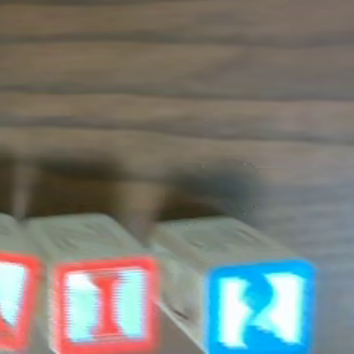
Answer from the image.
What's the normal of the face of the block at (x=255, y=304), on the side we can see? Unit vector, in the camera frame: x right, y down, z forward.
(0.51, 0.28, -0.81)
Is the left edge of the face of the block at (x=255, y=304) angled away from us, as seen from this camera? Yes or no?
no
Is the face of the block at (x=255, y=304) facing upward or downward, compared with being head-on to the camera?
down
